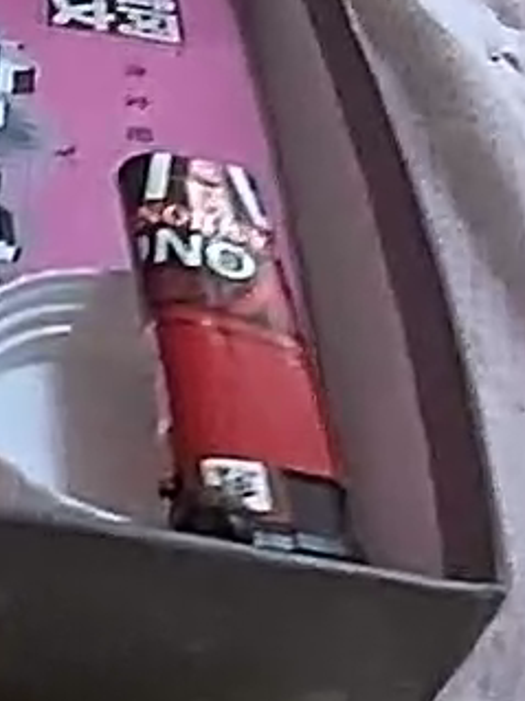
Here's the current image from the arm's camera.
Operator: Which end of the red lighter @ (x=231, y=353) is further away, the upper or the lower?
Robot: Upper
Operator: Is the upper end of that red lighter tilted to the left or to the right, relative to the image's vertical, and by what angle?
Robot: 12 deg left
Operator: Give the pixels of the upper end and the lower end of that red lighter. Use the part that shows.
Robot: (x=179, y=142) and (x=271, y=566)
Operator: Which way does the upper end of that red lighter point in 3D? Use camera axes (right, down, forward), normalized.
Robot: [-0.16, -0.65, 0.74]
